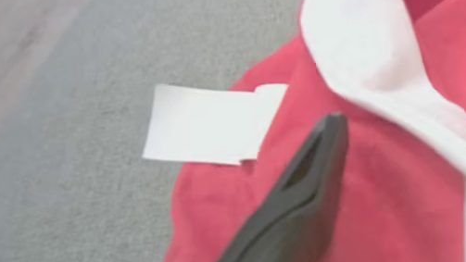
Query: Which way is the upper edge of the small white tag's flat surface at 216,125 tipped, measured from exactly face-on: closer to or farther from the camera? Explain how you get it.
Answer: Normal (right, down, forward): [-0.50, -0.26, -0.83]
Result: Farther.
